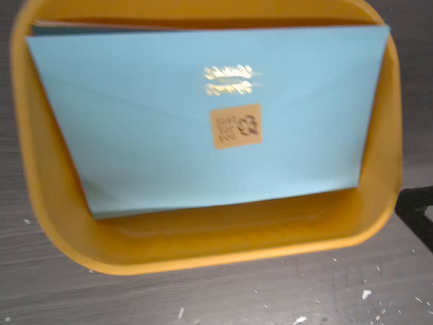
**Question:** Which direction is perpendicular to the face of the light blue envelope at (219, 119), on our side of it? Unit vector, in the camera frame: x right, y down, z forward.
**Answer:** x=0.11, y=0.26, z=-0.96

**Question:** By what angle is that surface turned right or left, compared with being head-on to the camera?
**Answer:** Right by 7°.

